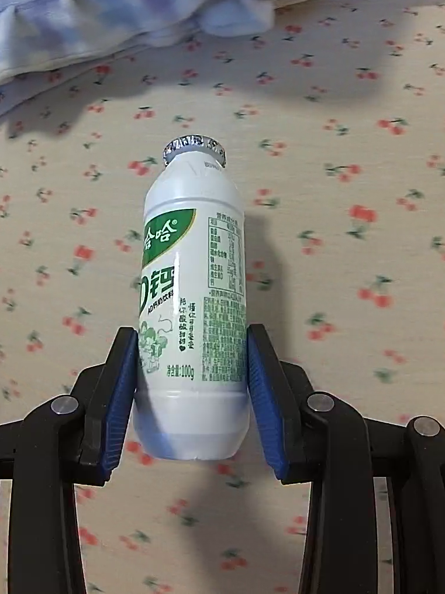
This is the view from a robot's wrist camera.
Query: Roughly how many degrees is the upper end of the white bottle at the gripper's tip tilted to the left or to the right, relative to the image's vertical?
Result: 1° right
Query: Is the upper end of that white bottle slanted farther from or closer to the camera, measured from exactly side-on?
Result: farther
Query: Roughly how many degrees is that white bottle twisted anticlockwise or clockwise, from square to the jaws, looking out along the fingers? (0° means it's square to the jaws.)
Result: 1° clockwise
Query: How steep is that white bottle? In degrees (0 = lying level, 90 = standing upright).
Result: 0°
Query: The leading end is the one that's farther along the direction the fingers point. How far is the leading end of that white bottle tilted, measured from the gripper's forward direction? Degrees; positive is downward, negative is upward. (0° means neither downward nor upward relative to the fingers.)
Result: -52
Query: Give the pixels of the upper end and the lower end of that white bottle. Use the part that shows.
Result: (195, 135) and (191, 459)
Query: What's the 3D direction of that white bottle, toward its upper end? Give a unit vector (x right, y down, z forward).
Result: (-0.01, -0.97, 0.26)
